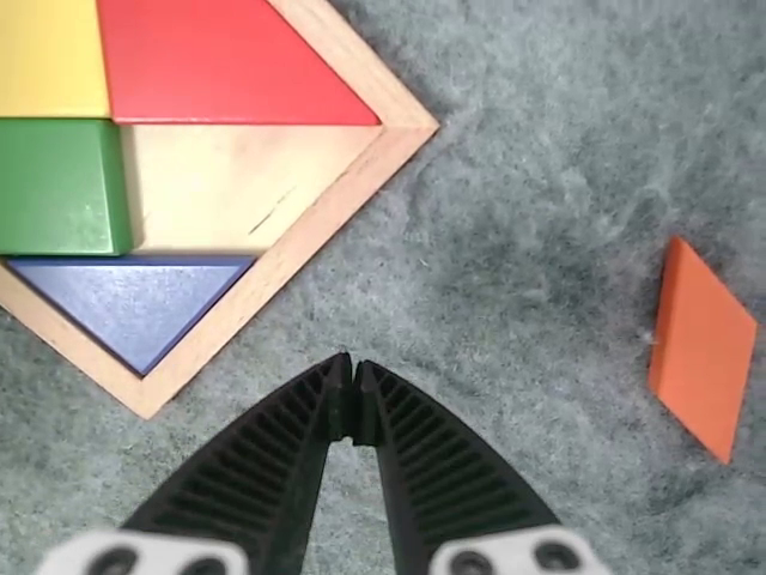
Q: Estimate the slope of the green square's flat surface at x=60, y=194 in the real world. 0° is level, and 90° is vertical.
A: 2°
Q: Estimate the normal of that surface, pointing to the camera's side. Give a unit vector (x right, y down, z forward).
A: (-0.01, 0.25, -0.97)
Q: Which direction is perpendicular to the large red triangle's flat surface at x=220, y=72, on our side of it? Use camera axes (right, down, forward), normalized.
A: (-0.01, 0.25, -0.97)
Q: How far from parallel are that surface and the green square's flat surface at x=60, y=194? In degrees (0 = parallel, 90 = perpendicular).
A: 0°
